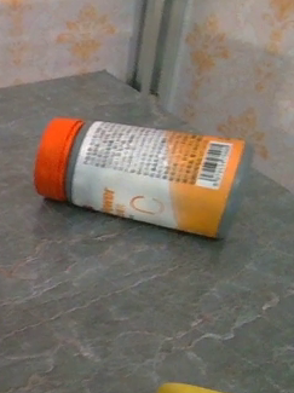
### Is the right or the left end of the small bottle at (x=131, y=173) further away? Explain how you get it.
Ends: left (x=37, y=153); right (x=241, y=196)
Axis, right to left (right, down, forward): x=-0.96, y=-0.26, z=0.12
Result: Left

